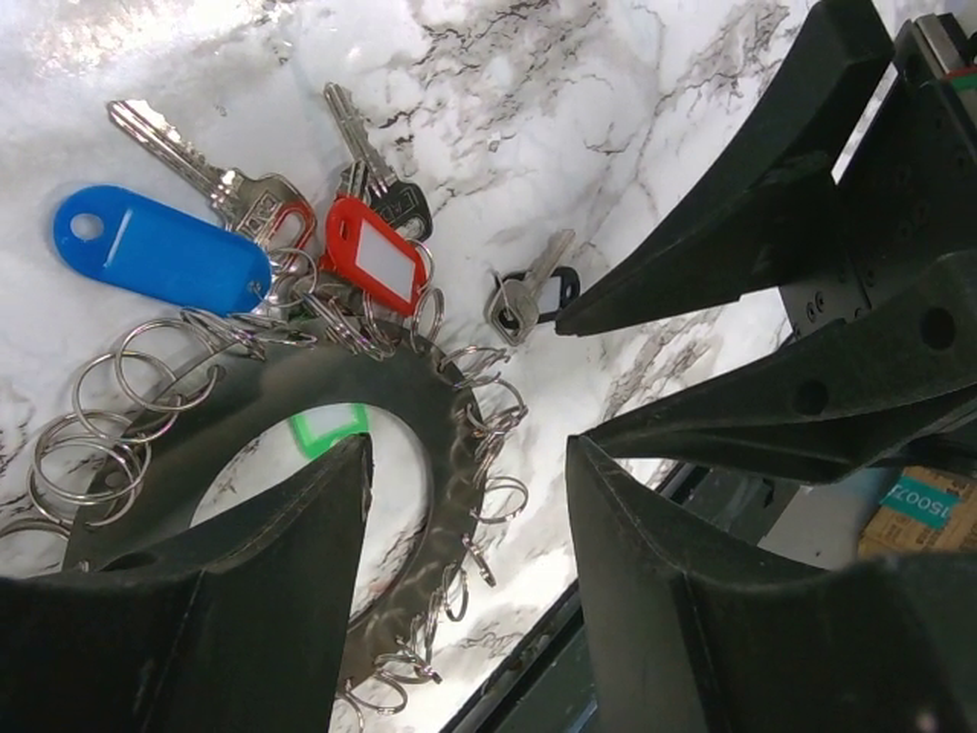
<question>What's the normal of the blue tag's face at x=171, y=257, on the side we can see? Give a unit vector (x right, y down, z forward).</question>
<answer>(0.62, 0.26, -0.74)</answer>
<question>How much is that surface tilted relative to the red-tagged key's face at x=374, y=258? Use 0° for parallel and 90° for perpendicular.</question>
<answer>31 deg</answer>
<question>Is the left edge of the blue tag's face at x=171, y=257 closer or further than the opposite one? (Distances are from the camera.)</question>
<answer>closer</answer>
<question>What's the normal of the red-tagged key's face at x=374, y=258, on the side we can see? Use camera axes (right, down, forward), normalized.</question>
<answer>(0.91, -0.03, -0.41)</answer>
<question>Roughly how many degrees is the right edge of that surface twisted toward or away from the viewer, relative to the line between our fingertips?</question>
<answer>66 deg away</answer>
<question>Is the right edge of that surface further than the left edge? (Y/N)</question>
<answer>Y</answer>
